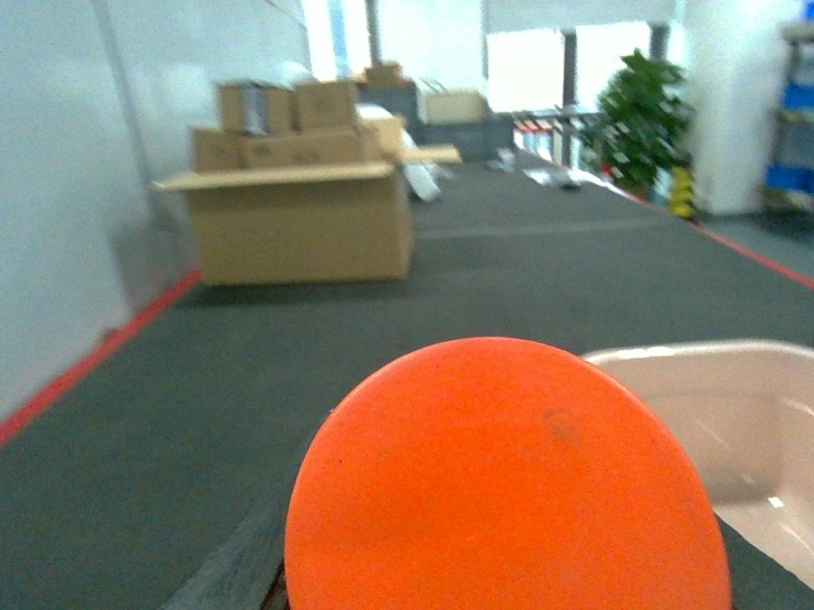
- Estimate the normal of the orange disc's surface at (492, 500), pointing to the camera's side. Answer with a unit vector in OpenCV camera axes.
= [-0.10, -0.23, -0.97]
